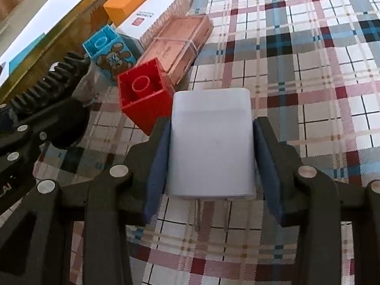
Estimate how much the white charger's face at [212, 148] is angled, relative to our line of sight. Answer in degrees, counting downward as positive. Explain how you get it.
Normal (right, down, forward): [-0.19, -0.28, -0.94]
Result: -15
